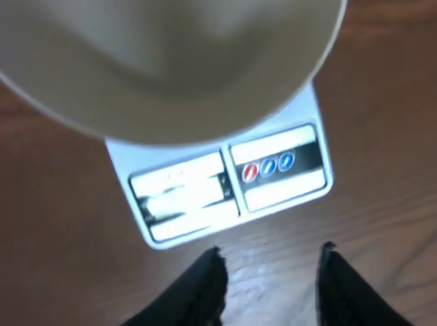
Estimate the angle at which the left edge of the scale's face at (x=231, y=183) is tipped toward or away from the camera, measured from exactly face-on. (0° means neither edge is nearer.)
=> 5° toward
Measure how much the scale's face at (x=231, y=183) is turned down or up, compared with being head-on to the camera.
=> 16° down
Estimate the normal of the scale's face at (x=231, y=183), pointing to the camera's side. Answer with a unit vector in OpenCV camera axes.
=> [0.03, 0.21, -0.98]
